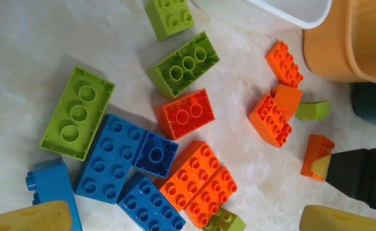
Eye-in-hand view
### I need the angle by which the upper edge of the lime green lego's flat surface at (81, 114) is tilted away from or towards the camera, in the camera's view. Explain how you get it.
Normal (right, down, forward): x=0.51, y=-0.03, z=-0.86
Result: away from the camera by 2°

